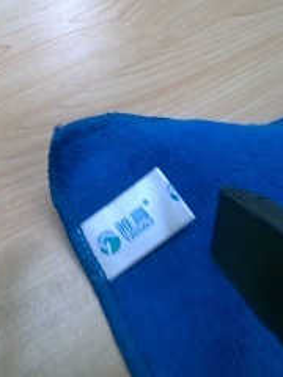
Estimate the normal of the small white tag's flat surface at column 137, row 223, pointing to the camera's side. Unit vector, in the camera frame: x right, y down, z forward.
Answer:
(0.13, -0.40, -0.91)
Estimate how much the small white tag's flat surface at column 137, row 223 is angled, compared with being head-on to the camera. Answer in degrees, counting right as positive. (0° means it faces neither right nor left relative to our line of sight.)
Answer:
7
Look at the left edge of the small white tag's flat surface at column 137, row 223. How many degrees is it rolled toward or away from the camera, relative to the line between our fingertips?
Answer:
4 deg away
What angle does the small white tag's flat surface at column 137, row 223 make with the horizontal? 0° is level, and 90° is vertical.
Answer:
6 deg
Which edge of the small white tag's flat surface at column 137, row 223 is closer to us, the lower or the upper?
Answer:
Lower
